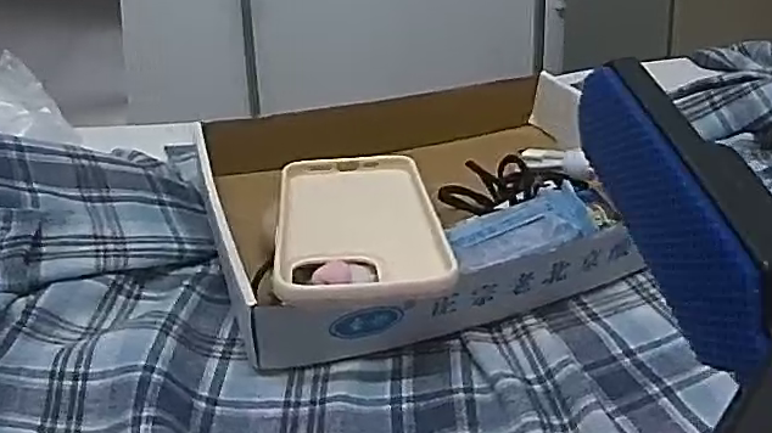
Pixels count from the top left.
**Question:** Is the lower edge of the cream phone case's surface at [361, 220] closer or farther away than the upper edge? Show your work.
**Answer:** Normal (right, down, forward): [-0.08, -0.88, -0.47]
Result: closer

